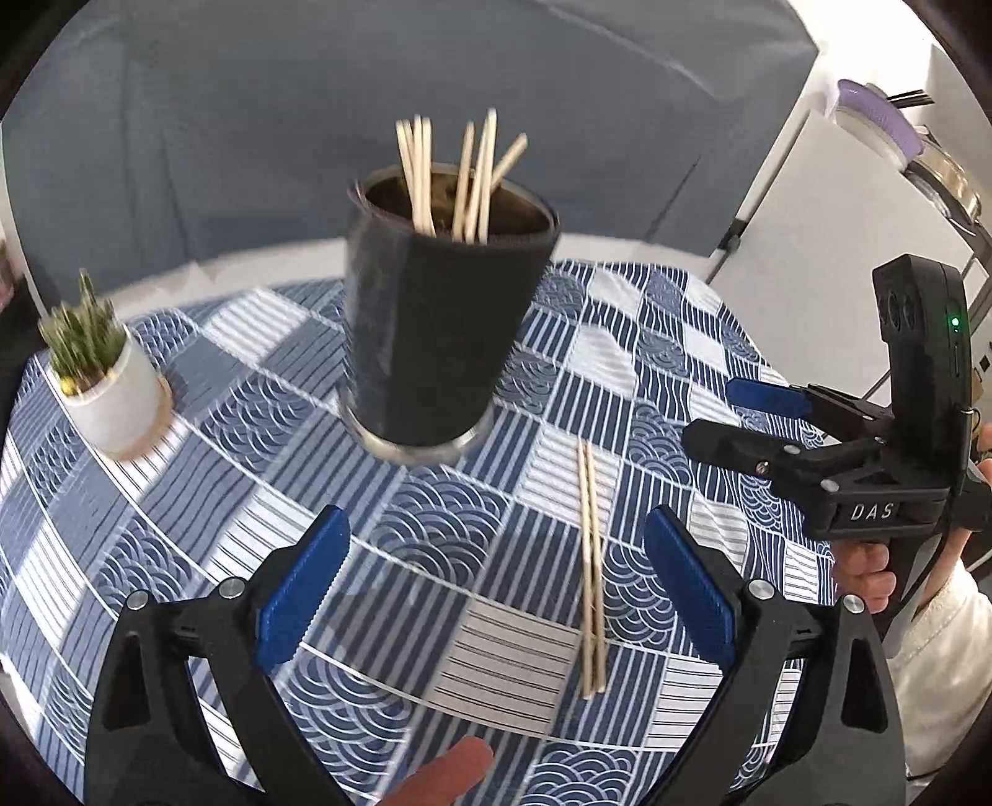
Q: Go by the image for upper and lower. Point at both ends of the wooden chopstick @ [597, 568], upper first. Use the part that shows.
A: [587, 442] and [599, 691]
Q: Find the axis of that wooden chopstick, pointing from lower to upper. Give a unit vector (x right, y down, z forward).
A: x=0.05, y=-0.78, z=0.62
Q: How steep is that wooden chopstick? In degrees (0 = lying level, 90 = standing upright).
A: 0°
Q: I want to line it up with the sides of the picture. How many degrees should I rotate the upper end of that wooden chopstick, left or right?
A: turn it 3° right
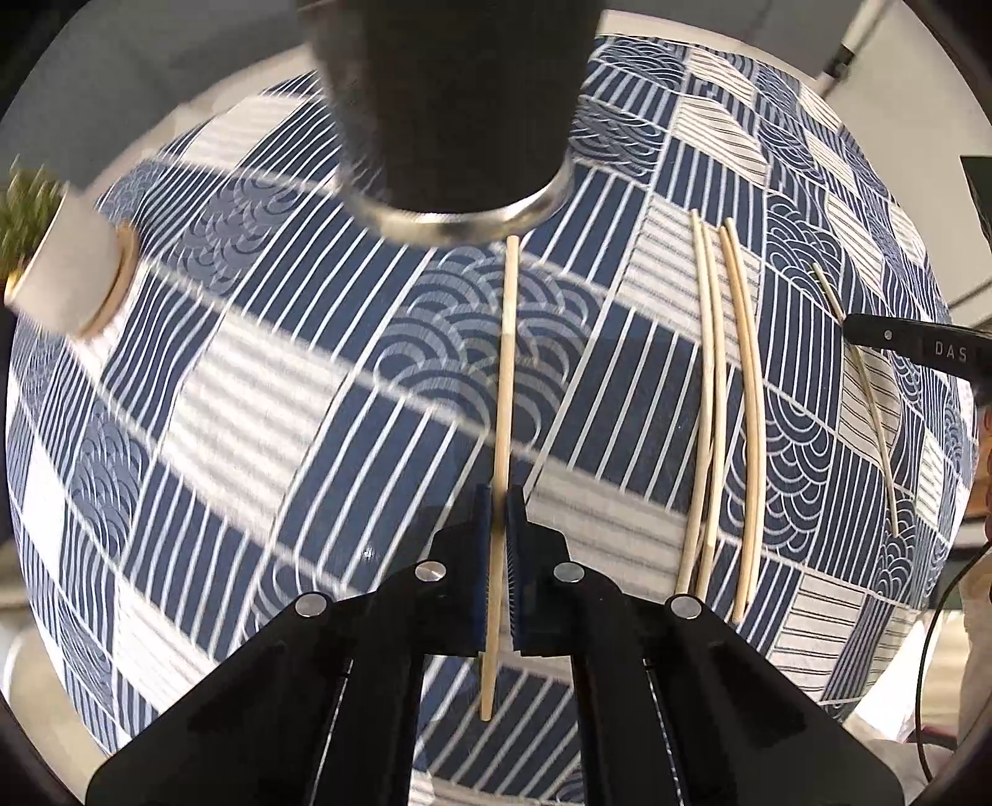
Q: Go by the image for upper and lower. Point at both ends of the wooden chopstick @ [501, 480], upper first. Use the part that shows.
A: [511, 235] and [487, 721]
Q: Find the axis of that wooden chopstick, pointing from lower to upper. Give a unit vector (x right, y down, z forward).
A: x=0.05, y=-0.97, z=0.22
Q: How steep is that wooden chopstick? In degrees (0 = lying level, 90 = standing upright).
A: 0°
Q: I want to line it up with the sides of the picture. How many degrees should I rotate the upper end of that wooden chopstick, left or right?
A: turn it 3° left
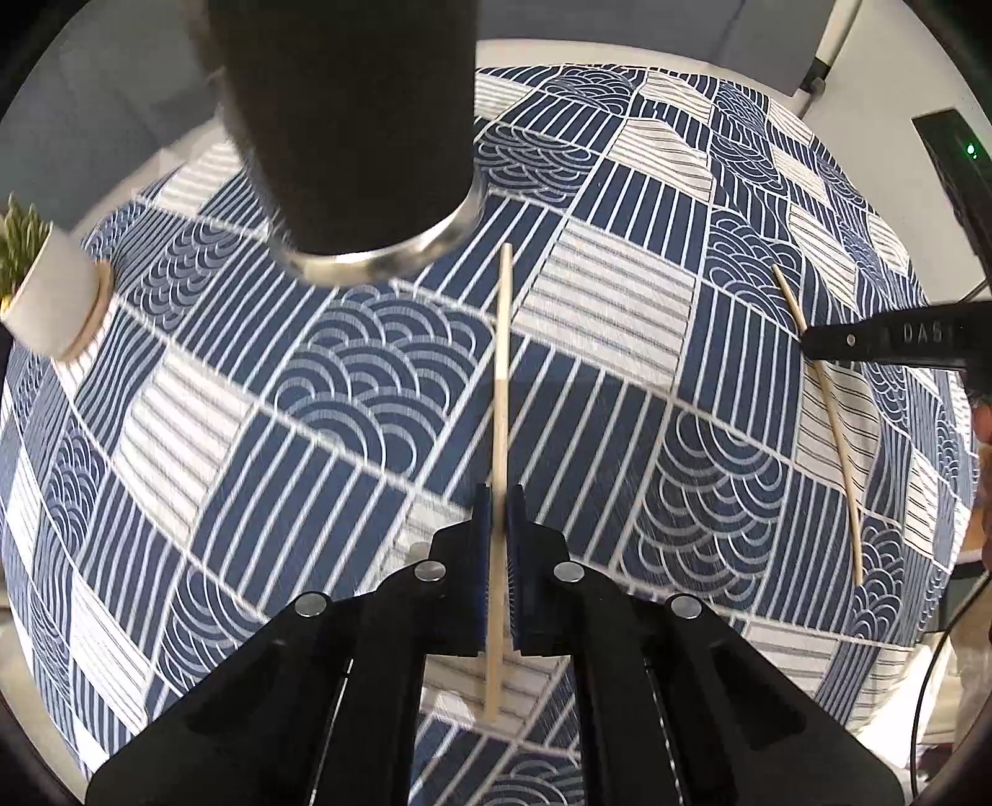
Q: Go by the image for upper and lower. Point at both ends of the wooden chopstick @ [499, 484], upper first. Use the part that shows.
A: [504, 243] and [493, 721]
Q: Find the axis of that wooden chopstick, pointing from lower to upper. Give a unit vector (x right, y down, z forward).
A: x=0.02, y=-0.94, z=0.33
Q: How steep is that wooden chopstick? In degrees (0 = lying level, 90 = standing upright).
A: 0°
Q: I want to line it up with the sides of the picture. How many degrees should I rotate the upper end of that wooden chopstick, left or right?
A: turn it 1° left
